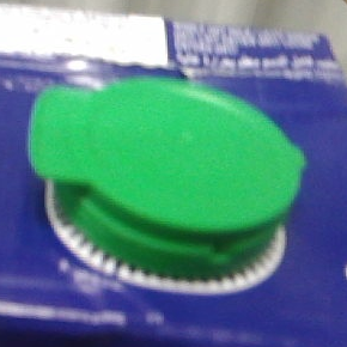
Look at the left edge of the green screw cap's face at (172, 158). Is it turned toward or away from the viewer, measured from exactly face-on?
Toward.
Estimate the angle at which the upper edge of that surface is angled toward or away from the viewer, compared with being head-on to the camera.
47 degrees away.
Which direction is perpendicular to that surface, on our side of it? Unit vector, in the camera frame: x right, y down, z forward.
x=0.23, y=-0.69, z=-0.68
